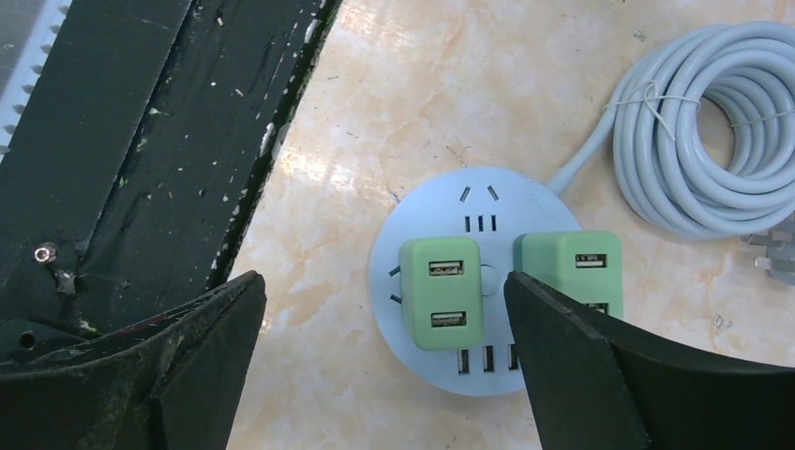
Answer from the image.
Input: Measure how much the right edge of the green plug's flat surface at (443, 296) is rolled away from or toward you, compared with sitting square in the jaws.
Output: 3 deg away from me
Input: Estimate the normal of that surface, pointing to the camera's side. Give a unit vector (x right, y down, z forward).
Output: (0.07, -0.05, -1.00)
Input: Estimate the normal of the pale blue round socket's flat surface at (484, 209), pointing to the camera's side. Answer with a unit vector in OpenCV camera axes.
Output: (0.06, -0.05, -1.00)
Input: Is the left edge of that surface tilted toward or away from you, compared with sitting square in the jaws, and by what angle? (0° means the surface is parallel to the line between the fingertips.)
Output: 3 deg toward me
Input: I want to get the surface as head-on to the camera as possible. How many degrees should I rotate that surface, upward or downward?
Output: turn it 5 deg downward
